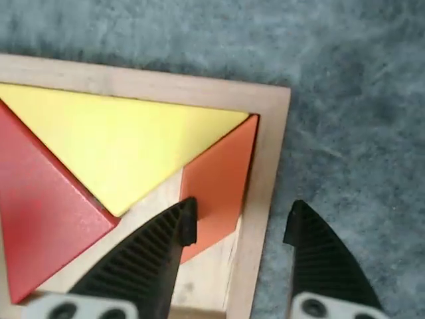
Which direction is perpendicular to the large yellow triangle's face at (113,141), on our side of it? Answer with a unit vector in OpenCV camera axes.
(-0.07, 0.31, -0.95)
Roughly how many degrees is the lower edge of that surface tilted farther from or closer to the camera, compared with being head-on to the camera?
16 degrees farther from the camera.
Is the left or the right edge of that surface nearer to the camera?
The right edge.
